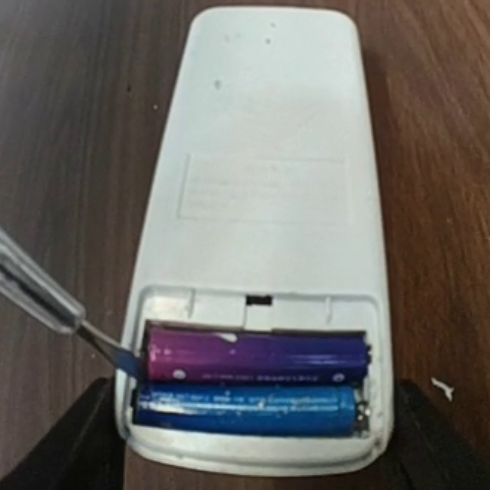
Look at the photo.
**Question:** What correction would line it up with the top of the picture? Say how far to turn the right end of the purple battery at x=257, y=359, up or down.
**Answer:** Turn it 2° up

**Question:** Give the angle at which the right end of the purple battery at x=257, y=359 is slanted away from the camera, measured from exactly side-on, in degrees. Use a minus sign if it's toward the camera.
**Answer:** 0

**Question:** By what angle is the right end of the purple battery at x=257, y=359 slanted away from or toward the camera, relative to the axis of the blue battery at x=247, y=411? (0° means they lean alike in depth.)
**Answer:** 0°

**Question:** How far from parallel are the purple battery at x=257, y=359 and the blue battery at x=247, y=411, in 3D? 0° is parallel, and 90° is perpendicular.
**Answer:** 2°

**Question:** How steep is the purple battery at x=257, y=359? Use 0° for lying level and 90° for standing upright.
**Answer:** 36°

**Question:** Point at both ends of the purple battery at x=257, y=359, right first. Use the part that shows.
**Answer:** x=369, y=360 and x=146, y=350

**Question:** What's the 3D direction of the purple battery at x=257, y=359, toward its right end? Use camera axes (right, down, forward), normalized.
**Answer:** (1.00, 0.04, -0.04)

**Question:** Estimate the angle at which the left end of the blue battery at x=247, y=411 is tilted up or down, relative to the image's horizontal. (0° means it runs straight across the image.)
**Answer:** 1° up

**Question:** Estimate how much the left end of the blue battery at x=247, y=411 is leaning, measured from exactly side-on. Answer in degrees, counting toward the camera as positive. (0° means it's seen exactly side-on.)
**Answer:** -1

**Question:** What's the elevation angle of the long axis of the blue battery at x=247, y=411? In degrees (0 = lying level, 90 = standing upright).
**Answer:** 36°

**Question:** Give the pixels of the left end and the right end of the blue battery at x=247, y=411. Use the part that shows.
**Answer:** x=135, y=404 and x=360, y=409

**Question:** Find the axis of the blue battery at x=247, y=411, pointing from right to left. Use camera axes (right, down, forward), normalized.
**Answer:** (-1.00, -0.02, 0.03)

